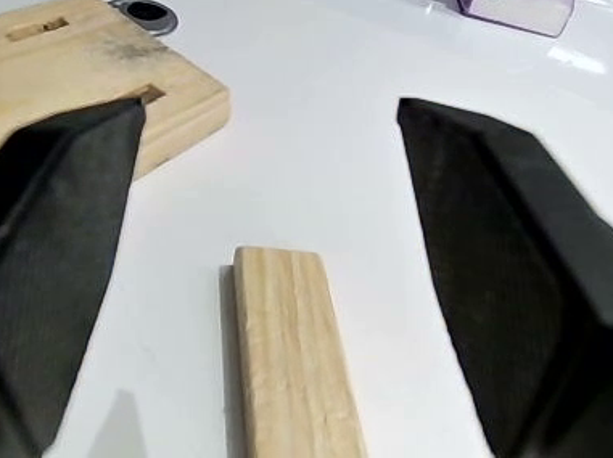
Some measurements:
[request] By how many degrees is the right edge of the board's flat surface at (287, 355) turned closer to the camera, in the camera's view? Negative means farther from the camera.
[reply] -13
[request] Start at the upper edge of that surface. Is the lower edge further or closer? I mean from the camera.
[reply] closer
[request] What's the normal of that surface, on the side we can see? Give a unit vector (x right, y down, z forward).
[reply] x=0.23, y=-0.61, z=-0.76
